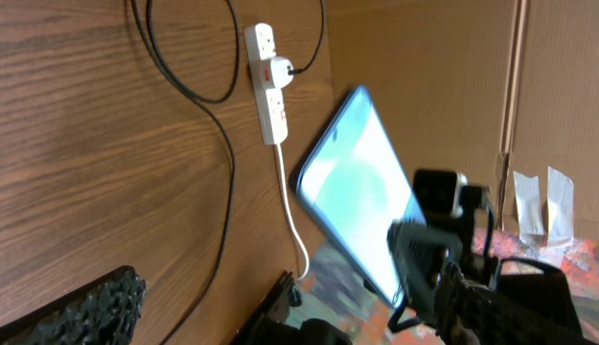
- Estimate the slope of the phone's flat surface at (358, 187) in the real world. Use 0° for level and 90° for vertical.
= 22 degrees
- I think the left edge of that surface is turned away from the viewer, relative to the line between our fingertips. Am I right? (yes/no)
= no
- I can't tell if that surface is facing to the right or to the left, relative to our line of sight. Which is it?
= right
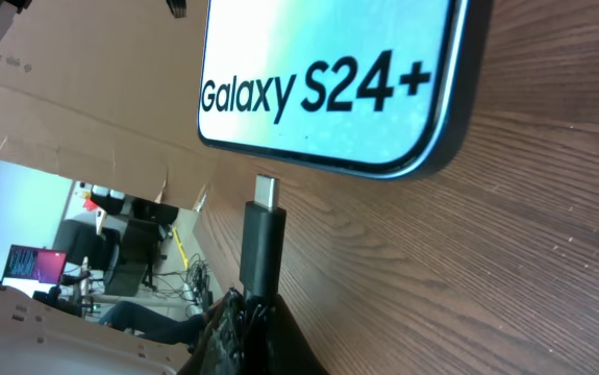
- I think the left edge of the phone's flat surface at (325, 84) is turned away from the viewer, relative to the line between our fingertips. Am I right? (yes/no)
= yes
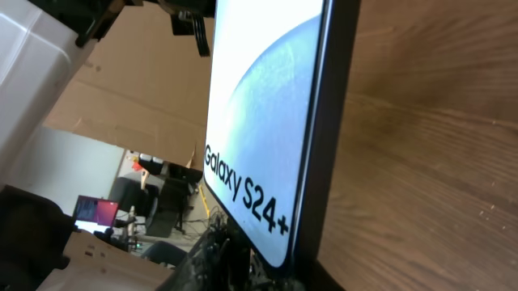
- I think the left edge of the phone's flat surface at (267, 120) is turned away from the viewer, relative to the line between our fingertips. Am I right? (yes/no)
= yes
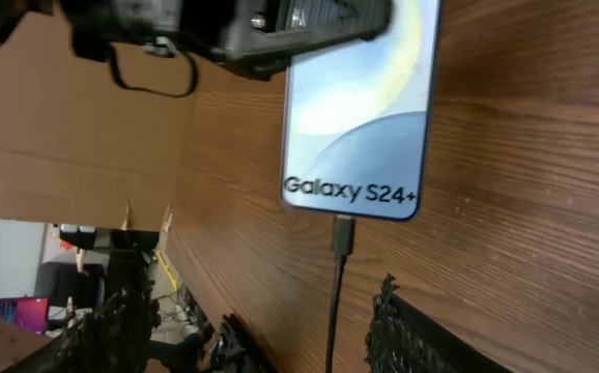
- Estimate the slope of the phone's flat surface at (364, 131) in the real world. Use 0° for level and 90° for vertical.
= 39 degrees
